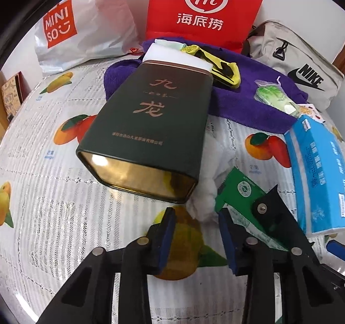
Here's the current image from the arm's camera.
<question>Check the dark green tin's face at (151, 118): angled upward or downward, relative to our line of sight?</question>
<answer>upward</answer>
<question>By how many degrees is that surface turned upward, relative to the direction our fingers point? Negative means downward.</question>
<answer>40</answer>
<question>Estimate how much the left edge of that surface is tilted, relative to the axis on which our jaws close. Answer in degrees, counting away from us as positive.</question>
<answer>-12</answer>
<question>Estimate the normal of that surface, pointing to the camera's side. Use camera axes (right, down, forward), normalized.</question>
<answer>(0.08, -0.47, -0.88)</answer>
